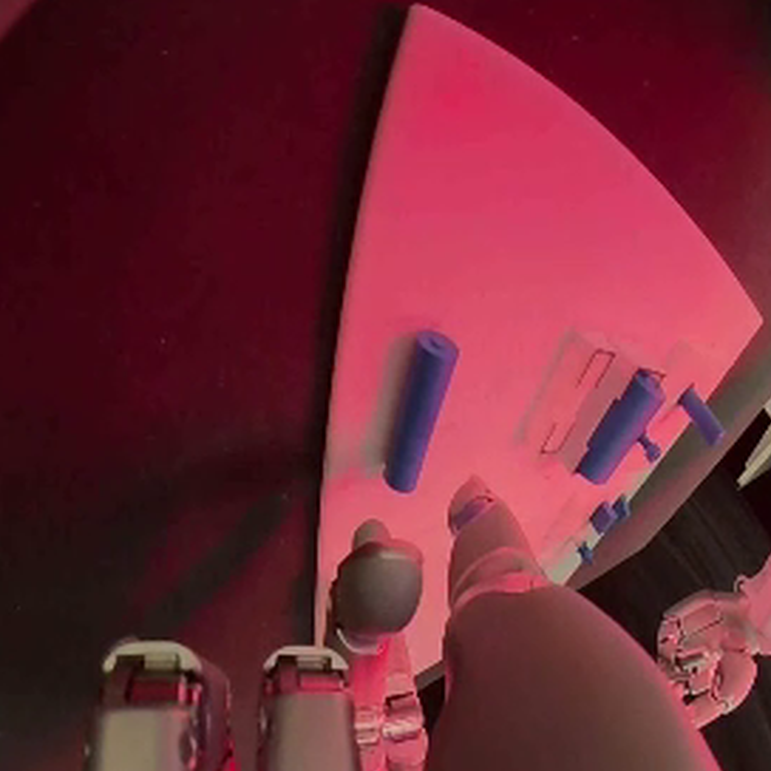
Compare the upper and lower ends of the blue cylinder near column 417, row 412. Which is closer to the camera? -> The upper end
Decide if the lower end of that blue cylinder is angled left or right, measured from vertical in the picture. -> Left
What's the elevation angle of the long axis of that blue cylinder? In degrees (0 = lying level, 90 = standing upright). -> 0 degrees
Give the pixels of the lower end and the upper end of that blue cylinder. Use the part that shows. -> column 395, row 489 and column 441, row 334
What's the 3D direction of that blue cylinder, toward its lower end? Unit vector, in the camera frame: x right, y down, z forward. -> (-0.23, 0.83, 0.50)
